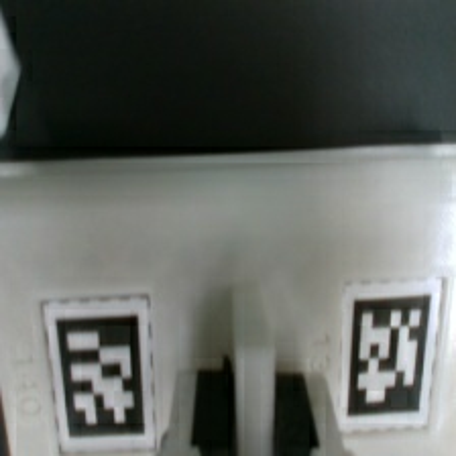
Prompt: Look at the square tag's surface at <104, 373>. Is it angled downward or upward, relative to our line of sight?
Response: Downward.

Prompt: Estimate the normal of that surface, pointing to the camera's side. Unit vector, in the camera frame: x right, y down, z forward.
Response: [0.02, 0.29, -0.96]

